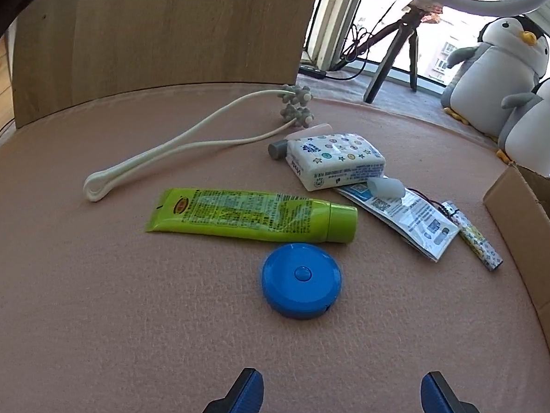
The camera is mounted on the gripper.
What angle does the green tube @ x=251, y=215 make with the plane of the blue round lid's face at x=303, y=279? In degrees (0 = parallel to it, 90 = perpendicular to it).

6 degrees.

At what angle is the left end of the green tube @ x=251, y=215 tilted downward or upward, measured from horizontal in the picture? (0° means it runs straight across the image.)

Up by 6 degrees.

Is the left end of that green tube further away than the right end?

Yes.

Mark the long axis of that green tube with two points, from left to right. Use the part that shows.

x=148, y=207 and x=355, y=229

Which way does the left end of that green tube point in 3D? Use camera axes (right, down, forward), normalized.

x=-0.98, y=-0.13, z=0.18

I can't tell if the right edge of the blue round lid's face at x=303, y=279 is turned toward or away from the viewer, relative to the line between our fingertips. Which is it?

Away.

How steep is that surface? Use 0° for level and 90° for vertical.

1 degree.

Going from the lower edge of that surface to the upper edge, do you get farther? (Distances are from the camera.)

Yes.

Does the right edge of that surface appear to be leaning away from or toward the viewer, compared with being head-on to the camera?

Away.

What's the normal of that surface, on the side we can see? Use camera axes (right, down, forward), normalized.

x=0.07, y=-0.69, z=-0.72

